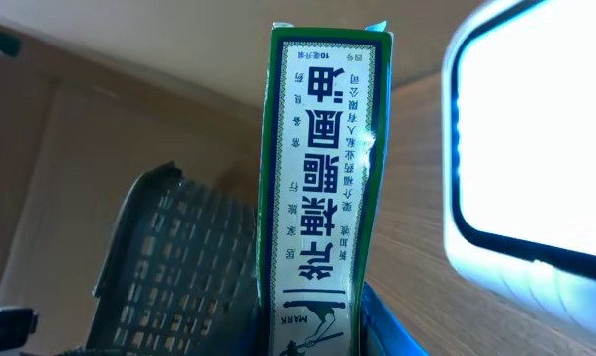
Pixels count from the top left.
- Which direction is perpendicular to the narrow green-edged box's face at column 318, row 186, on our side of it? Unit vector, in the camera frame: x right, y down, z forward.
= (-0.04, 0.03, -1.00)
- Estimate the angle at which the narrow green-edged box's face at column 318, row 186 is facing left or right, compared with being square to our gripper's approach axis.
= 0 deg.
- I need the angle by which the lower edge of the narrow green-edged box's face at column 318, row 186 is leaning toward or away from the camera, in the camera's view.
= Away by 3 deg.
